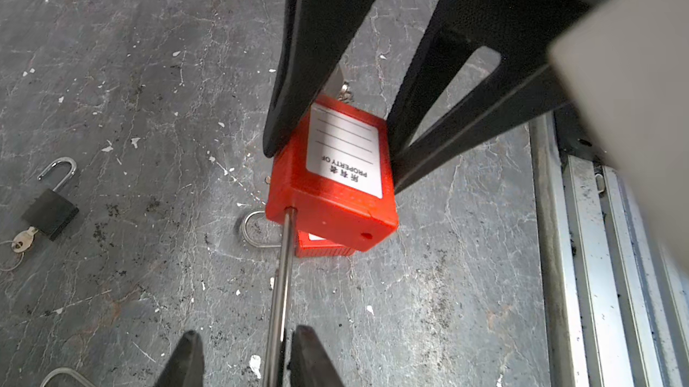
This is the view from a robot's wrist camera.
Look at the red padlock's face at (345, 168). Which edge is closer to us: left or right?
the left edge
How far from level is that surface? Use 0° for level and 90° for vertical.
16 degrees
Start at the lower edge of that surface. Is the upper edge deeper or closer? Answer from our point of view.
deeper
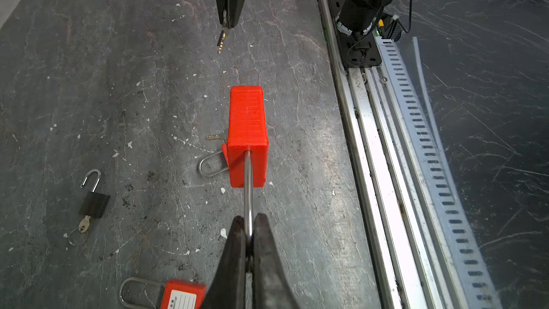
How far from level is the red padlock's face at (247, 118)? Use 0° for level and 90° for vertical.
16 degrees
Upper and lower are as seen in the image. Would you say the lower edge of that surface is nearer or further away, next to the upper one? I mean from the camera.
nearer
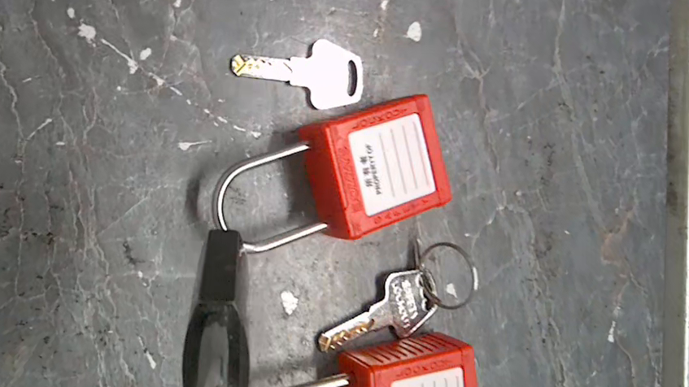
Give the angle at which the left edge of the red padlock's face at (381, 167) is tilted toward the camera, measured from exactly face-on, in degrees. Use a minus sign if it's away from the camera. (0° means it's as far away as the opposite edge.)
35
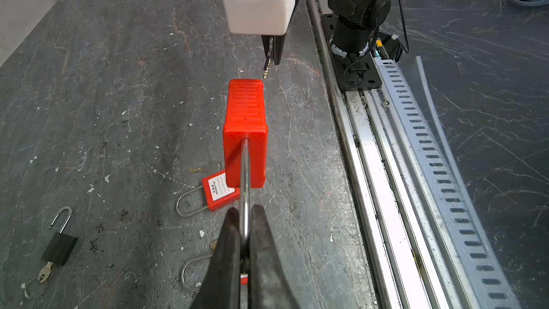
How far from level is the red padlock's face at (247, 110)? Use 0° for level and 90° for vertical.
21 degrees
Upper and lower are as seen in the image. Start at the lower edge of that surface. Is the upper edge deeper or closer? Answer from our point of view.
deeper
